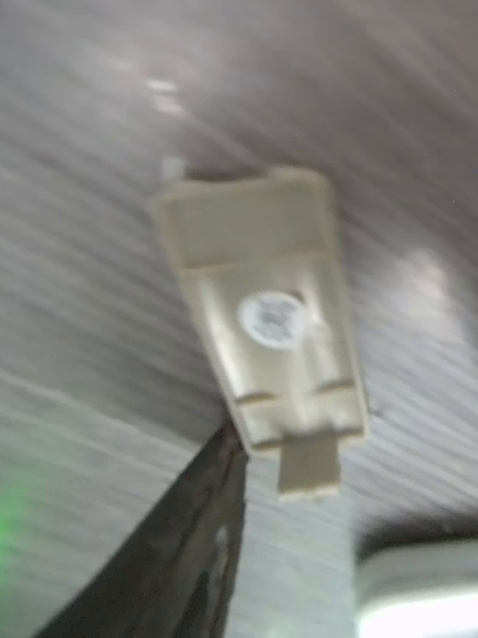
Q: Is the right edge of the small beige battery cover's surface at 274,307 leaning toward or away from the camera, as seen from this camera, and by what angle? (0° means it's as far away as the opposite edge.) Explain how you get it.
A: Normal (right, down, forward): x=-0.15, y=0.66, z=-0.74
Result: 7° toward the camera.
